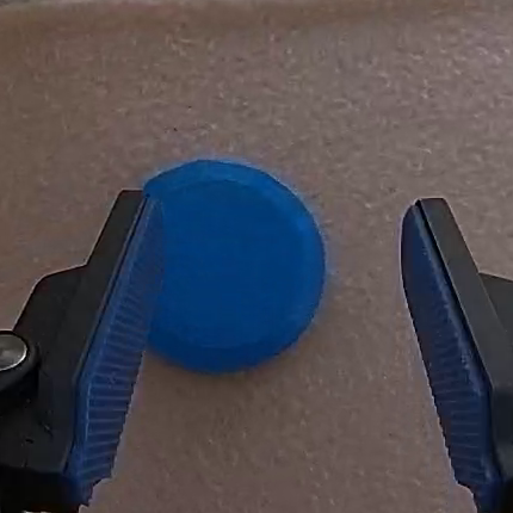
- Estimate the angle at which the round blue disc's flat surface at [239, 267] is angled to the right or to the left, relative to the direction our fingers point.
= Right by 14°.
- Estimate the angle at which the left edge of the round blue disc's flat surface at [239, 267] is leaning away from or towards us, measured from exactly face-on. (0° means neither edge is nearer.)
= Towards by 8°.
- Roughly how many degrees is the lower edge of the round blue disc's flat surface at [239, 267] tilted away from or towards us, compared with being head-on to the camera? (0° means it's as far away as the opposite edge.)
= Towards by 5°.
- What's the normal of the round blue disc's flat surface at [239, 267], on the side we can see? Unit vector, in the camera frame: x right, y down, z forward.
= (0.16, -0.10, -0.98)
